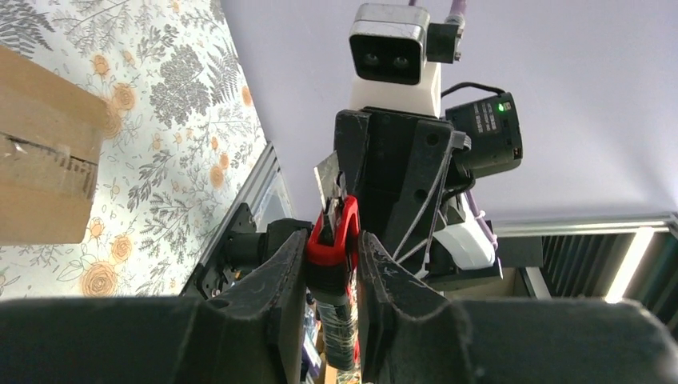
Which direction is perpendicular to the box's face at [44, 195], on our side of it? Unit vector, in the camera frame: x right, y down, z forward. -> x=0.97, y=0.08, z=-0.24
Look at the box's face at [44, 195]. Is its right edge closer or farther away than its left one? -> Farther away
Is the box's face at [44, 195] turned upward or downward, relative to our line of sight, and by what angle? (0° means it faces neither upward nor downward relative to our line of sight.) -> Down by 6 degrees
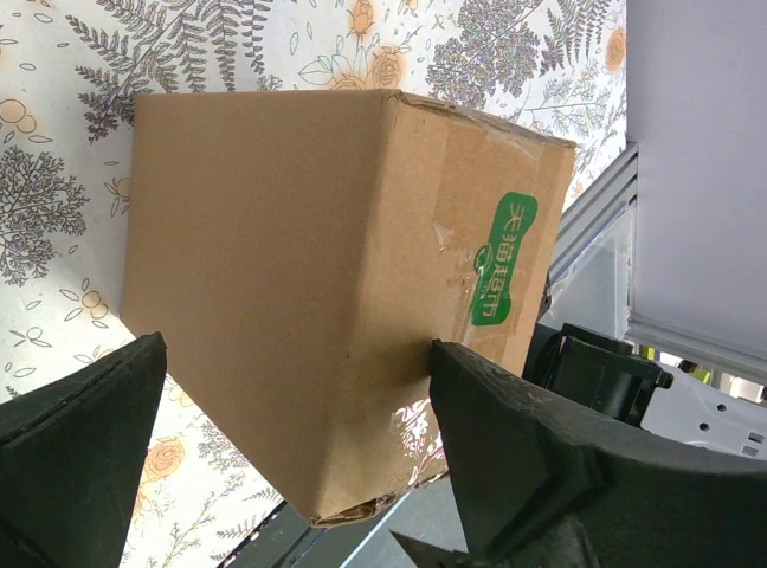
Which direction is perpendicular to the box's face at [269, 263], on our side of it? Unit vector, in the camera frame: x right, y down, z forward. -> x=-0.69, y=0.00, z=-0.72
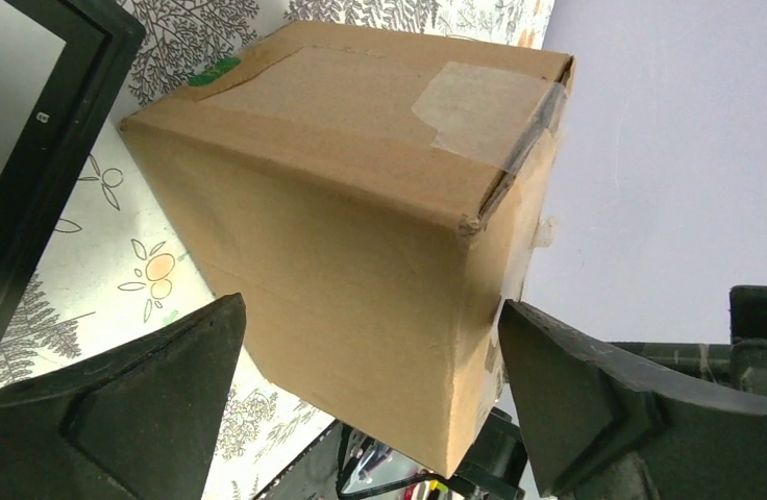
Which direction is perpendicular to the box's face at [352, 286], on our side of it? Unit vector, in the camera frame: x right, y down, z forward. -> x=-0.51, y=0.64, z=-0.58
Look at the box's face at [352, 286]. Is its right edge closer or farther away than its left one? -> Closer
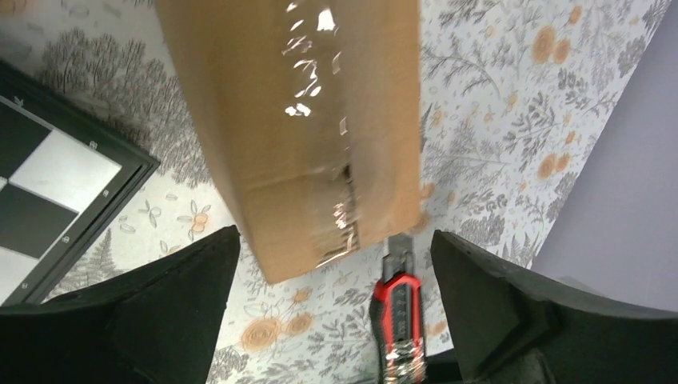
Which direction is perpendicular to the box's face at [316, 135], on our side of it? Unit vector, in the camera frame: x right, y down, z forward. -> x=0.48, y=0.40, z=-0.78
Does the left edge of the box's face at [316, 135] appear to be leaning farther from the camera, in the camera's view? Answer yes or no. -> No
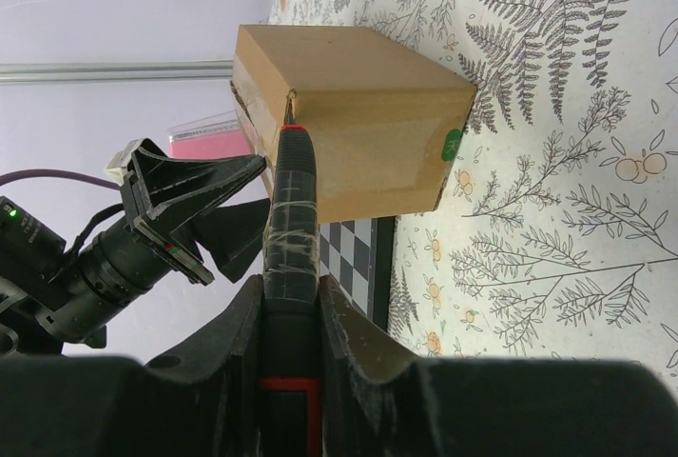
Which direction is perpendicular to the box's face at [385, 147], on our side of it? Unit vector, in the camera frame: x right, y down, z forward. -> x=0.34, y=0.62, z=-0.71
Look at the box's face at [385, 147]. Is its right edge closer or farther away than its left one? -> Farther away
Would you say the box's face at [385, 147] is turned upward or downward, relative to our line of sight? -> Down
